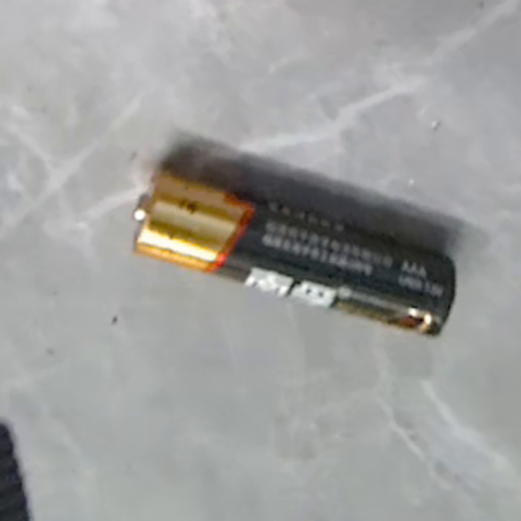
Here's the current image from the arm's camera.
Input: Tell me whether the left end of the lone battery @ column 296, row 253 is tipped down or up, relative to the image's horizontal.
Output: Up
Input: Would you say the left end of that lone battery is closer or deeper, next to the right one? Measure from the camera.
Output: Closer
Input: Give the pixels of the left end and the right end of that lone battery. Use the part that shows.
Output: column 138, row 204 and column 452, row 301
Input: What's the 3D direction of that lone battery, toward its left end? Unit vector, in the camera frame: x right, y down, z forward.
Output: (-0.93, -0.28, -0.22)
